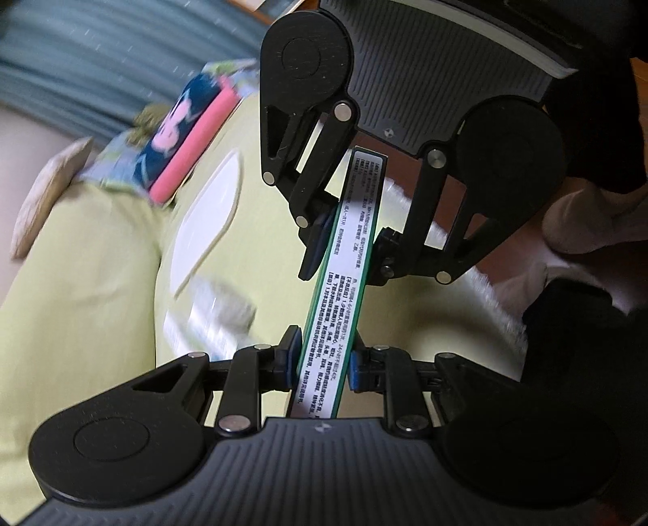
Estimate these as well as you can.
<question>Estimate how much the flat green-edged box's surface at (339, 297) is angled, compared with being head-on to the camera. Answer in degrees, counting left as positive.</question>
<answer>-5</answer>
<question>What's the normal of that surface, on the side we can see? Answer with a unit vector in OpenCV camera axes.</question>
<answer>x=0.04, y=-0.25, z=-0.97</answer>
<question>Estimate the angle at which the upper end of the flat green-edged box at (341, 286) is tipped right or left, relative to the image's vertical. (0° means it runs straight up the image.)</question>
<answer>Right by 12 deg</answer>
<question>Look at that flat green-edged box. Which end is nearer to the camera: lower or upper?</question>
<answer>The lower end</answer>
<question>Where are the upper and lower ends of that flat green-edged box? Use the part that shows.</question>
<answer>(367, 149) and (311, 421)</answer>
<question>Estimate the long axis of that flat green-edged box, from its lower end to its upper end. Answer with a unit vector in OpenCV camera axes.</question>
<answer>x=0.21, y=-0.95, z=0.25</answer>
